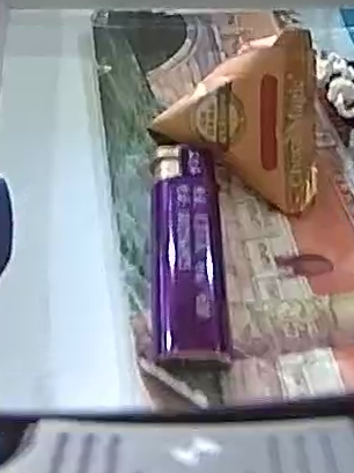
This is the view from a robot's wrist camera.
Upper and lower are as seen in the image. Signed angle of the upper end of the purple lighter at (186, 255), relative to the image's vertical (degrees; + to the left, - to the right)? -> 3
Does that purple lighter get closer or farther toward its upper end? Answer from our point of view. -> Farther
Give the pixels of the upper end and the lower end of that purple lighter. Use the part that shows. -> (181, 145) and (192, 365)
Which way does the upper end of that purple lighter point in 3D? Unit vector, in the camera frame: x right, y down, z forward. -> x=-0.03, y=-0.76, z=0.64
